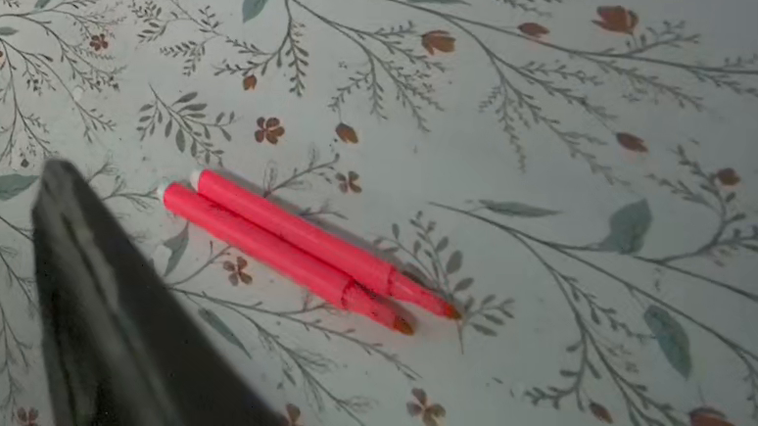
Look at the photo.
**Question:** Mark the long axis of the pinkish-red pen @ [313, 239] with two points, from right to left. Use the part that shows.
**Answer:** [459, 319] and [196, 176]

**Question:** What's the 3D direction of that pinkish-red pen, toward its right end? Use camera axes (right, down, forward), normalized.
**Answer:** x=0.91, y=0.33, z=-0.24

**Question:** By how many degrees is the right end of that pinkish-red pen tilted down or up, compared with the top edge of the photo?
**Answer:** Down by 28 degrees

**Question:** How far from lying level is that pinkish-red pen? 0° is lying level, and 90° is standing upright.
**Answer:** 1 degree

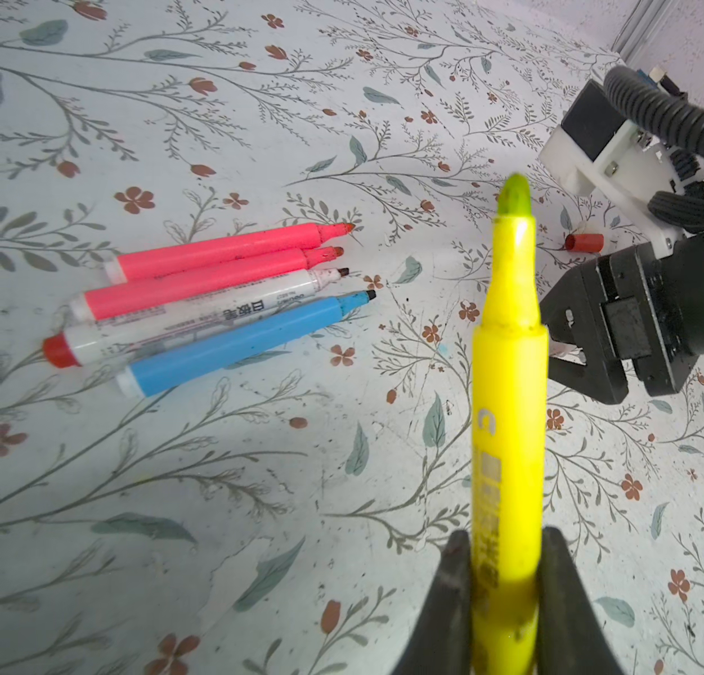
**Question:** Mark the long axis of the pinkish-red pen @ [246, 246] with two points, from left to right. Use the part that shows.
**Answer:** [106, 272] and [354, 226]

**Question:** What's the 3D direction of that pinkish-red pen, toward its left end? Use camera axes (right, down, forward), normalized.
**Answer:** x=-0.89, y=0.34, z=-0.31

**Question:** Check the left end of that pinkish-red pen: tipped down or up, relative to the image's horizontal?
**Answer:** Down

